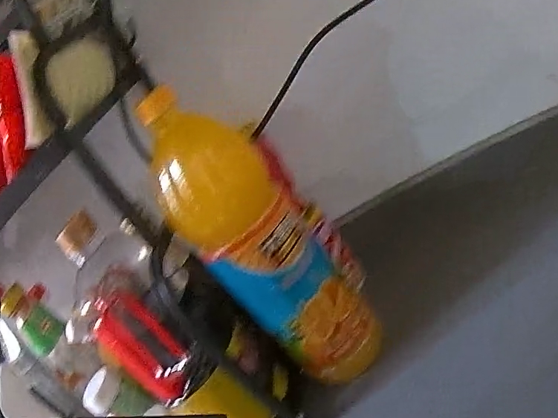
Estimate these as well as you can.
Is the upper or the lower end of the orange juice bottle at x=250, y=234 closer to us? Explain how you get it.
Ends: lower x=362, y=371; upper x=152, y=90
Axis, upper to lower (right, down, forward): [0.58, 0.77, 0.26]
Result: Upper
